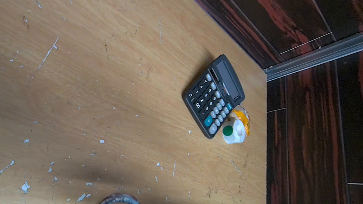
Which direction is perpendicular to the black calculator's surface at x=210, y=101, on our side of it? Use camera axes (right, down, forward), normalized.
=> (0.67, -0.17, -0.72)
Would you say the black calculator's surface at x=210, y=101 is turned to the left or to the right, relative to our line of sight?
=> to the right
